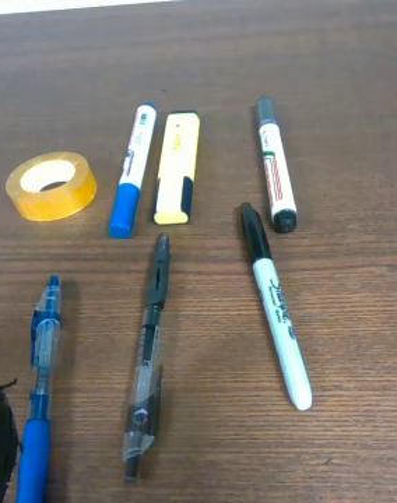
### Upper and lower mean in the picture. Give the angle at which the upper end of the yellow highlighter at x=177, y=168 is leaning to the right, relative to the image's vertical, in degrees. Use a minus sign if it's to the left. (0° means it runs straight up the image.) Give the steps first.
Ends: upper x=182, y=109; lower x=171, y=225
Result: 5

